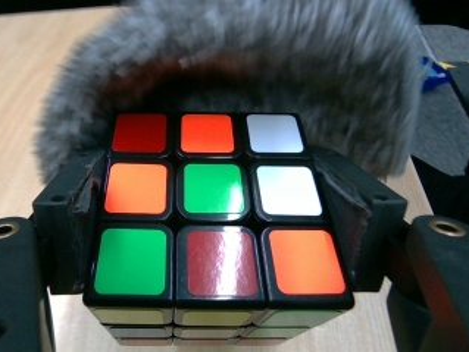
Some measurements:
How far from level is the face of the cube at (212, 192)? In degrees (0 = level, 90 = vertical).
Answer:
7 degrees
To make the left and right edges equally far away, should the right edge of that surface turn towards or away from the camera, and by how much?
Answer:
turn it 4 degrees towards the camera
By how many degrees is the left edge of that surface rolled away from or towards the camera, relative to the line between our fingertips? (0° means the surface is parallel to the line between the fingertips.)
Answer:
1 degree away
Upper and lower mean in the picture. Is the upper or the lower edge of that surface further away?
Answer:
upper
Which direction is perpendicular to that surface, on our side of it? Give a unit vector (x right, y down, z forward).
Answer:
[0.11, -0.57, -0.82]
